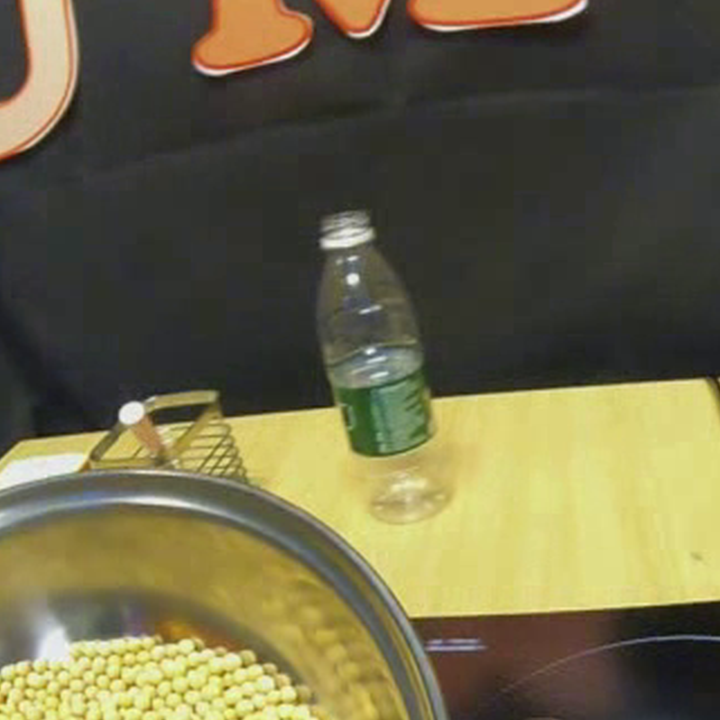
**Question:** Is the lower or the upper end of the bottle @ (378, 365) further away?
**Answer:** Lower

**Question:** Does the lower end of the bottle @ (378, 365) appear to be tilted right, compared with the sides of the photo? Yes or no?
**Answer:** Yes

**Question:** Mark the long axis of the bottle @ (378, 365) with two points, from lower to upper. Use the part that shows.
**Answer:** (415, 520) and (346, 210)

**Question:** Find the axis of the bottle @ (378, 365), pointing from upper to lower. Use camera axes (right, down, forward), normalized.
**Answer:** x=0.20, y=0.95, z=0.22

